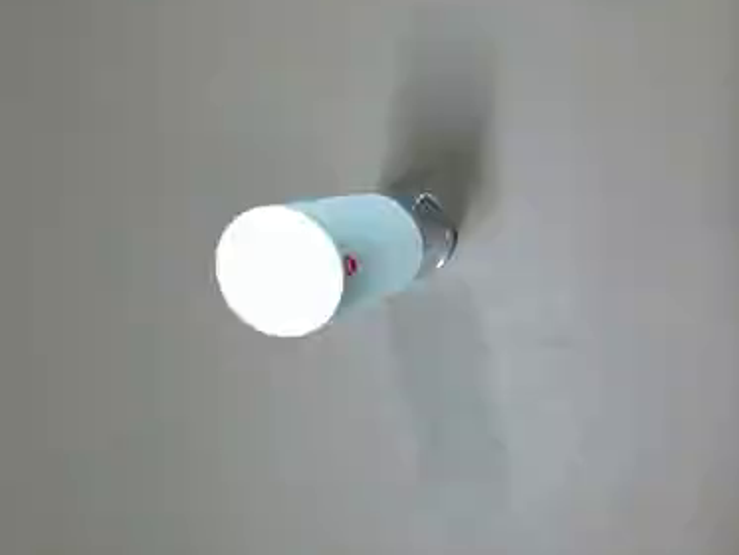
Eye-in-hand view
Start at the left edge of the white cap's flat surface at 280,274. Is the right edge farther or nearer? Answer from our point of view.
Nearer.

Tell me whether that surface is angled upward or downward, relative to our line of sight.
Down.

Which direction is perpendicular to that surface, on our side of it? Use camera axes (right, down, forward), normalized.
[-0.38, 0.14, -0.91]

